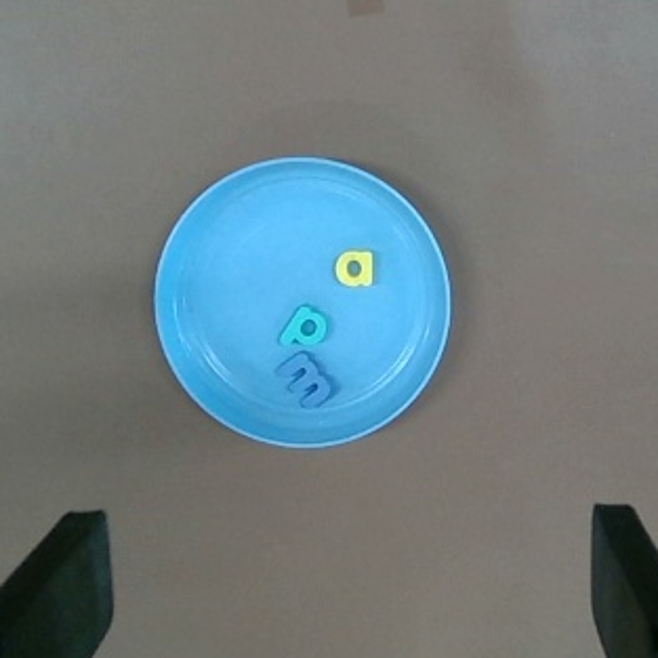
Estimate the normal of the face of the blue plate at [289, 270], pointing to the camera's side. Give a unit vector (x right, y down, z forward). (-0.10, 0.25, -0.96)
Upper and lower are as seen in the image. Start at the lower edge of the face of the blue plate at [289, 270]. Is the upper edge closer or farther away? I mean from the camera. Closer
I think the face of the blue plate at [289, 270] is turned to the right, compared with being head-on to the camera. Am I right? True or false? False
